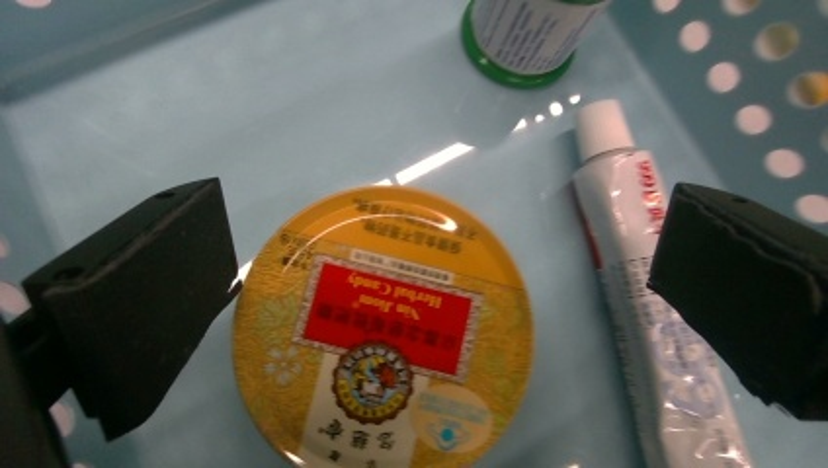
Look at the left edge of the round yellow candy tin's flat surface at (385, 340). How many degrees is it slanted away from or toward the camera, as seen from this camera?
toward by 1 deg

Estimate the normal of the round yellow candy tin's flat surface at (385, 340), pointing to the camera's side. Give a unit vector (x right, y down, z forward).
(0.09, -0.17, -0.98)

